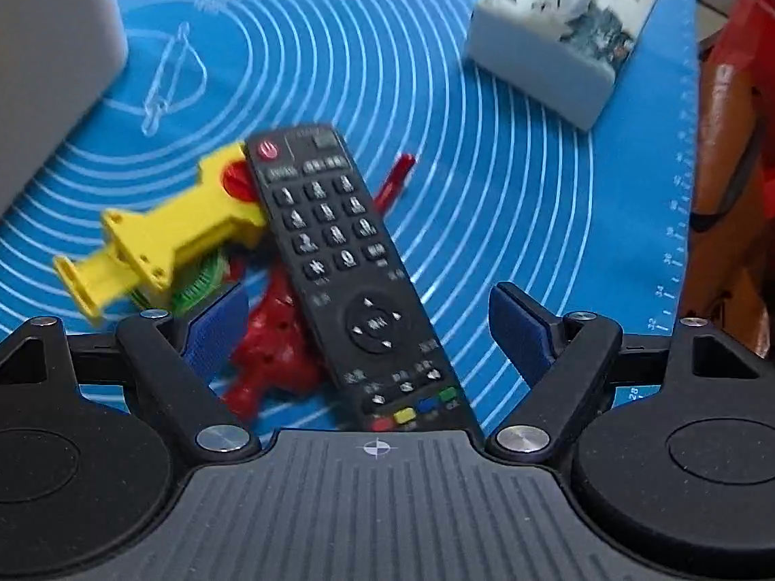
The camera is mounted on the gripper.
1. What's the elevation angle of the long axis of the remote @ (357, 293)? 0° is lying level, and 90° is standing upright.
5°
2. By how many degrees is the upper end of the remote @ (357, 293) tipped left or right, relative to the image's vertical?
Left by 23°
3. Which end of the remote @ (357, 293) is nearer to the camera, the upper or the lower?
Lower
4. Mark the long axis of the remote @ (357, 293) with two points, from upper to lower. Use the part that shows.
(286, 121) and (432, 461)
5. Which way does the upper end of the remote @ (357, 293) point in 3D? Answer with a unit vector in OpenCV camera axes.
(-0.40, -0.90, 0.17)
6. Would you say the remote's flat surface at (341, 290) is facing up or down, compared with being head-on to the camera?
Up
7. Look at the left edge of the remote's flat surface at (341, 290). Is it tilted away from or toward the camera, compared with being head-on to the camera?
Toward
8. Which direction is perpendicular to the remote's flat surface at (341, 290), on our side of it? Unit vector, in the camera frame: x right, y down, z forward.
(0.36, -0.33, -0.87)
